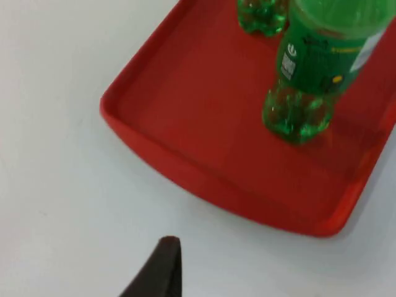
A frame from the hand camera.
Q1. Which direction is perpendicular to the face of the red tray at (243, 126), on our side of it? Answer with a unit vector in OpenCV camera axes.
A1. (-0.03, -0.39, -0.92)

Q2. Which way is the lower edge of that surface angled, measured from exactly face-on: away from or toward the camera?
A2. toward

